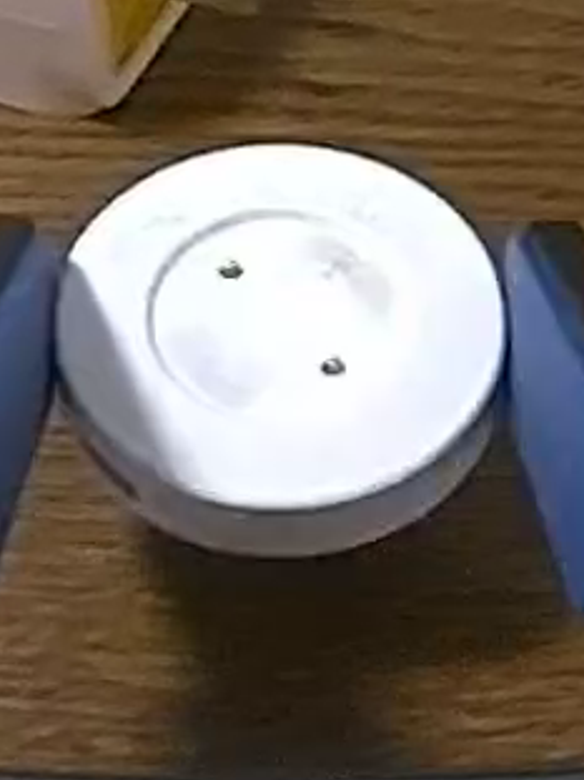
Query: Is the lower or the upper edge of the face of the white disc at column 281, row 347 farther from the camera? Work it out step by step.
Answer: Normal (right, down, forward): [0.02, -0.49, -0.87]
Result: Upper
